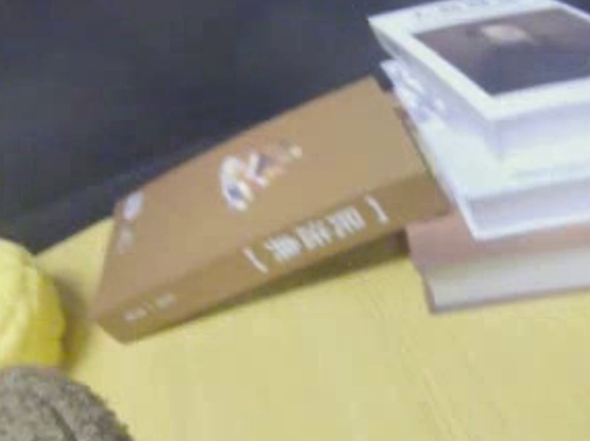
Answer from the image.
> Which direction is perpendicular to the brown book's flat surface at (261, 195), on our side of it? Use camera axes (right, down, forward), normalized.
[-0.49, -0.70, -0.52]
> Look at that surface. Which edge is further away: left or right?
Left
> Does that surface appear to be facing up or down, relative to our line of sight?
Up
